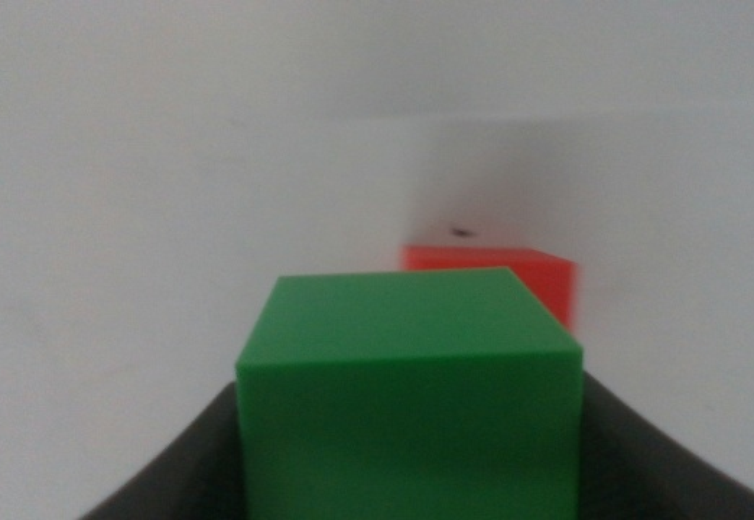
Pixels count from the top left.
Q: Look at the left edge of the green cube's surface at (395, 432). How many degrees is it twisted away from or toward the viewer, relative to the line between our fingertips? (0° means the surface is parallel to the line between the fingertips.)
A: 0 deg
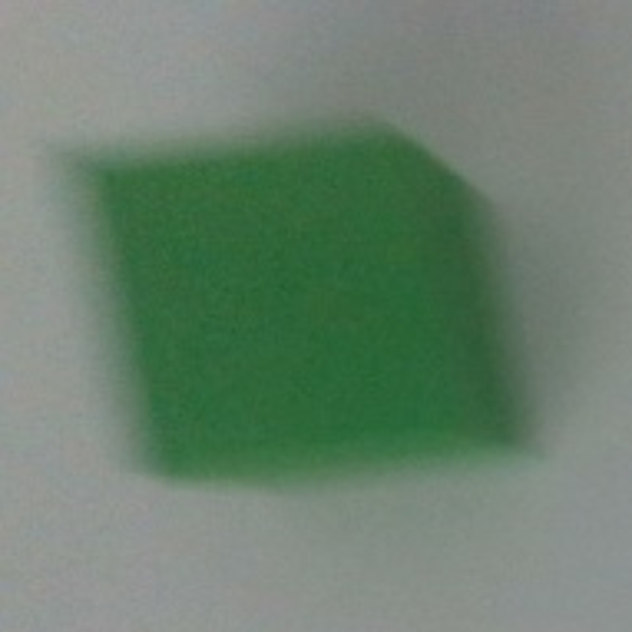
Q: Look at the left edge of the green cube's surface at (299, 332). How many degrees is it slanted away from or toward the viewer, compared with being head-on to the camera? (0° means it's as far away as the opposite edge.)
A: 21 deg away
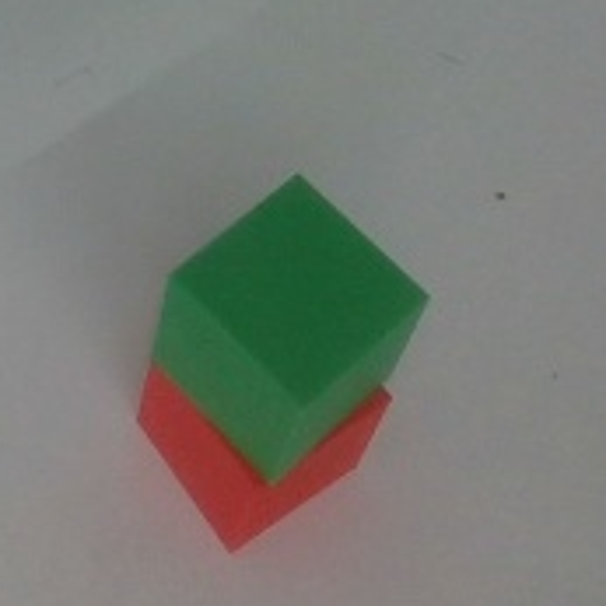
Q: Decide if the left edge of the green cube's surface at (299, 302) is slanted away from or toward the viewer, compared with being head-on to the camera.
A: Toward
